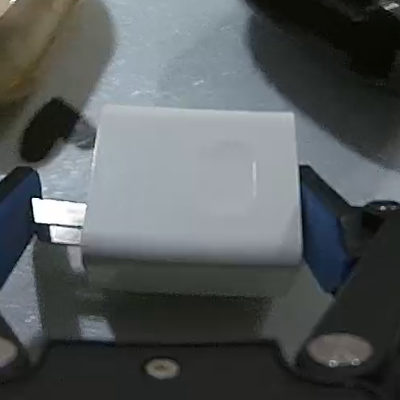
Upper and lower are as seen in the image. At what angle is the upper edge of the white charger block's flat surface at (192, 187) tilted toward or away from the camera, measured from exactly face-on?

29 deg away

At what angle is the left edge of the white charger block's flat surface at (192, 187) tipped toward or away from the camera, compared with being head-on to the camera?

1 deg away

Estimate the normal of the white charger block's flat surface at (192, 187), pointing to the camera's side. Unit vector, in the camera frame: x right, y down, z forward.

[0.00, -0.46, -0.89]

